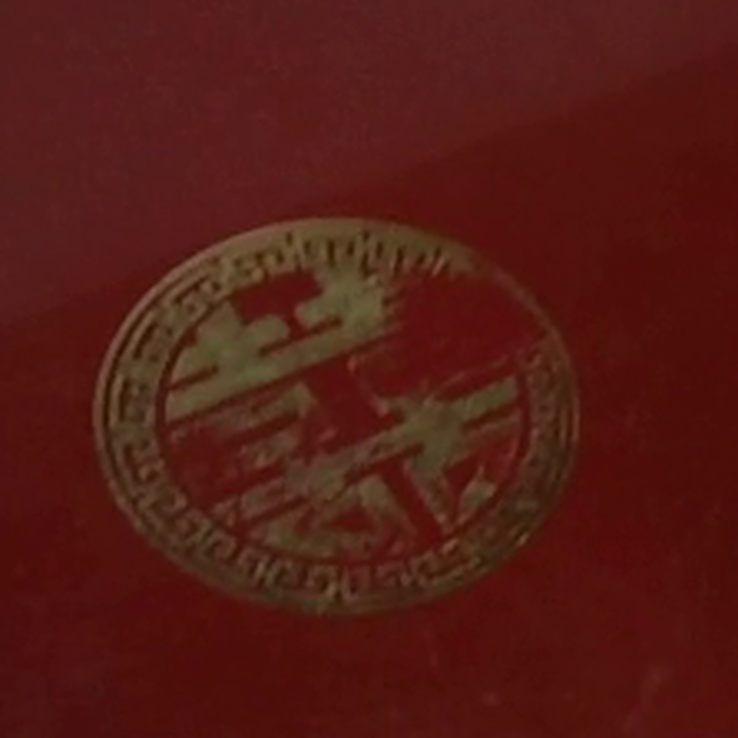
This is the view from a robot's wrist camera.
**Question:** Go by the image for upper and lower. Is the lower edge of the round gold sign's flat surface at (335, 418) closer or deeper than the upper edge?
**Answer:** closer

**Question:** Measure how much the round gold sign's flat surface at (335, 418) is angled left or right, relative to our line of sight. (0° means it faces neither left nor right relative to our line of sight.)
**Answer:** 11° left

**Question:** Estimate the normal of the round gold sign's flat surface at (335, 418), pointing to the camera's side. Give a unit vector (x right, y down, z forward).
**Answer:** (-0.17, -0.25, -0.95)

